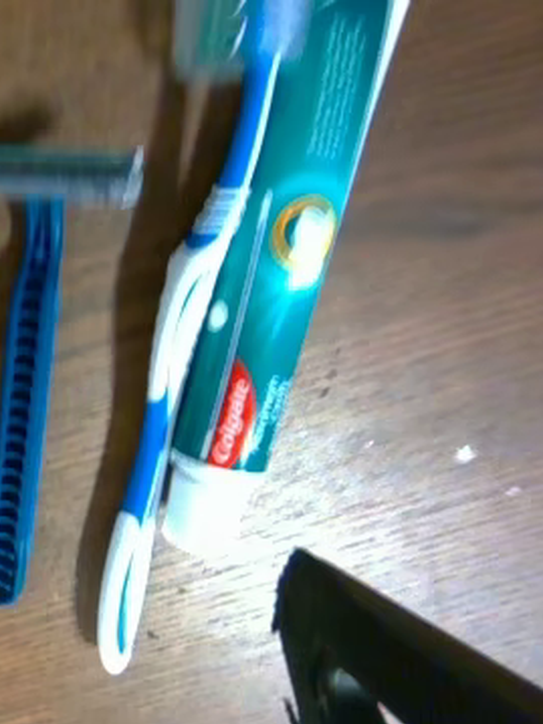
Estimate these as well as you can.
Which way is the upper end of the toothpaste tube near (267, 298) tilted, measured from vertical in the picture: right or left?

right

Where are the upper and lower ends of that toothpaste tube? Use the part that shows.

(357, 0) and (189, 550)

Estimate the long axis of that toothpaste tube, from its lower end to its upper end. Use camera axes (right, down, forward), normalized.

x=0.27, y=-0.96, z=-0.05

